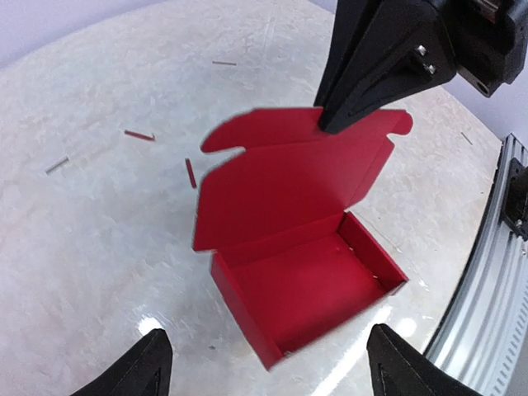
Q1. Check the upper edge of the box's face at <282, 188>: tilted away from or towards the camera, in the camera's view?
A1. towards

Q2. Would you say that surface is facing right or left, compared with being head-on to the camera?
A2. right

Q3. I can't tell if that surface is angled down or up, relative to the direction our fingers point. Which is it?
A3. down

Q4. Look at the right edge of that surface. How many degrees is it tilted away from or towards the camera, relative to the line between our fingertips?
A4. 28° away

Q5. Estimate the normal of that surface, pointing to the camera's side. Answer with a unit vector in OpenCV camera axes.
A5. [0.48, 0.67, -0.57]

